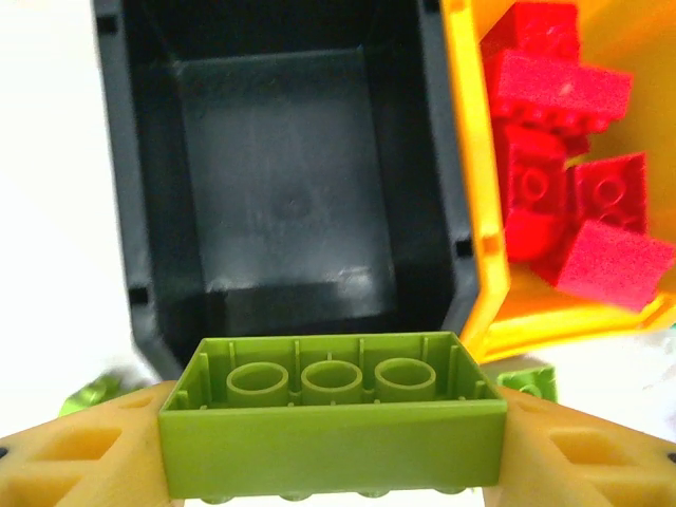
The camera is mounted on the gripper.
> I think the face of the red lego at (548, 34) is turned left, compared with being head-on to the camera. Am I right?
No
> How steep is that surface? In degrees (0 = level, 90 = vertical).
3°
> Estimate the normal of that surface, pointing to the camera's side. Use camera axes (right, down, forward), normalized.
(0.11, -0.05, -0.99)
